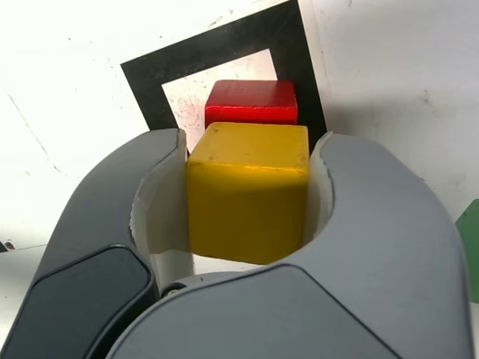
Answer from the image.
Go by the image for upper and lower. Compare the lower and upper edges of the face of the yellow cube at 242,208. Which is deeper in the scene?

lower

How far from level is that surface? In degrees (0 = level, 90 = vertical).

10 degrees

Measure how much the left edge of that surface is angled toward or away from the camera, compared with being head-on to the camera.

away by 8 degrees

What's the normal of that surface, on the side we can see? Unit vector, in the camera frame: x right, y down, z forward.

(-0.12, 0.38, -0.92)

